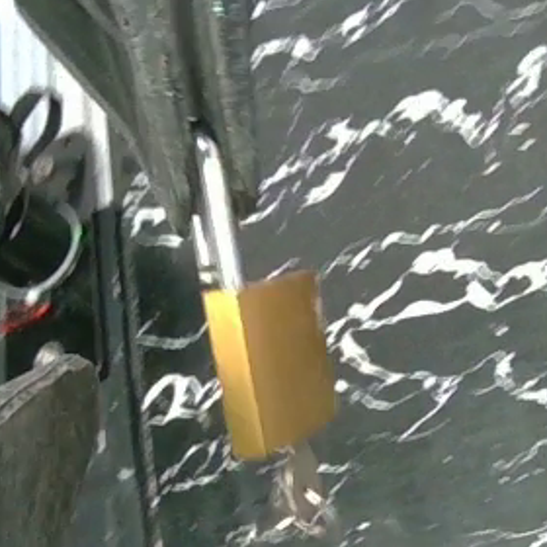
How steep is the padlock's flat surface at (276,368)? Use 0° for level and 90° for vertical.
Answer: 66 deg
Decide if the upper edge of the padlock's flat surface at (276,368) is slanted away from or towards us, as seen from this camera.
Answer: away
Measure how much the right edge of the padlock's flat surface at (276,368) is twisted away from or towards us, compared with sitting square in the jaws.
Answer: 44 deg away
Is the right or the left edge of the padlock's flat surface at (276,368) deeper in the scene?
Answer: right
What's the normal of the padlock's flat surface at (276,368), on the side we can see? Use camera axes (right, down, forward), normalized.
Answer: x=0.62, y=-0.20, z=-0.76
